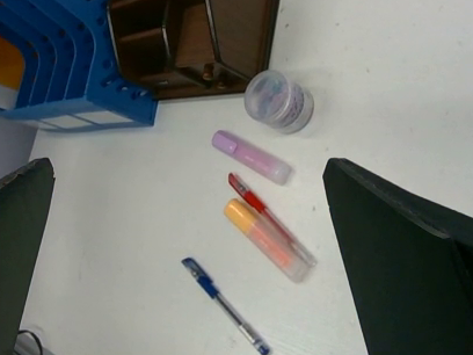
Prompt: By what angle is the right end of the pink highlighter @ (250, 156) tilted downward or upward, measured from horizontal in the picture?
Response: Downward by 30 deg

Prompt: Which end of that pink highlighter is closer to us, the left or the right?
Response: The right end

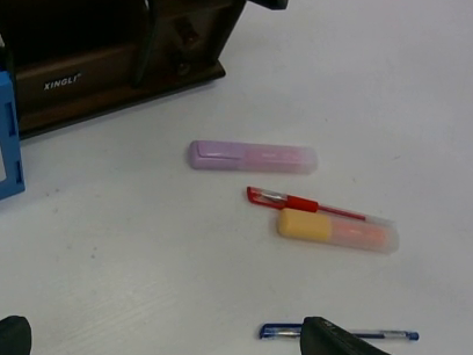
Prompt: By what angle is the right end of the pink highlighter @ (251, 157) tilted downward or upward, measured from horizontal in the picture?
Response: Downward by 4 deg

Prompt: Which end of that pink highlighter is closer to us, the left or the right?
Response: The left end

